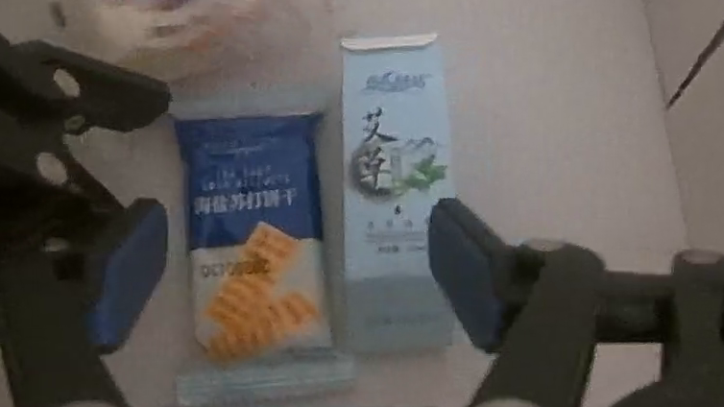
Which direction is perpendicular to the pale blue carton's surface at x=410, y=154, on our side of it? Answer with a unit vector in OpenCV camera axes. [-0.03, -0.30, -0.95]
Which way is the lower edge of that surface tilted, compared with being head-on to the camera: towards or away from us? towards us
